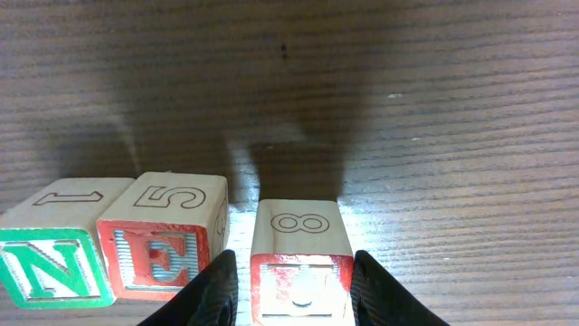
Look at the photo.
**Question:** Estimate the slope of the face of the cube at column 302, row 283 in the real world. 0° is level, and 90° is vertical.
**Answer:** 7°

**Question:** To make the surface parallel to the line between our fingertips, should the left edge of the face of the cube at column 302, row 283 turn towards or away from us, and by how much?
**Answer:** turn it away from us by 2°

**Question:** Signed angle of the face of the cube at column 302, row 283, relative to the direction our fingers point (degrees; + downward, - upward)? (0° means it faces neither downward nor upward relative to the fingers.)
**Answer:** -9

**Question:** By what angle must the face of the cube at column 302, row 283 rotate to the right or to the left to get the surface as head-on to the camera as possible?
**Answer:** turn it to the left by 5°

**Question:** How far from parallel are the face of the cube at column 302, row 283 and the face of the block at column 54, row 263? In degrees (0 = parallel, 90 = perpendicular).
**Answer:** 6°

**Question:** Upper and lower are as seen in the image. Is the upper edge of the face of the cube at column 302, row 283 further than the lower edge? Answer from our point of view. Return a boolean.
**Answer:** false

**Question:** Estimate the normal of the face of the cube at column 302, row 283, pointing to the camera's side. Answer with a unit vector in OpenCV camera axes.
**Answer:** x=0.02, y=0.29, z=-0.96

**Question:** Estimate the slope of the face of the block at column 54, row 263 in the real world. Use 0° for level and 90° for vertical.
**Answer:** 3°

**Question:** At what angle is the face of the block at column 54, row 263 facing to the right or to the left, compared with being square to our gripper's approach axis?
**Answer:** 0°

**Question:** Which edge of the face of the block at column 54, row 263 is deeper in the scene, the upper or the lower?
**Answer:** the lower edge

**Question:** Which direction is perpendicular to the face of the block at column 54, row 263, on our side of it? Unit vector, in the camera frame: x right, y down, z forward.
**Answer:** x=-0.02, y=0.37, z=-0.93

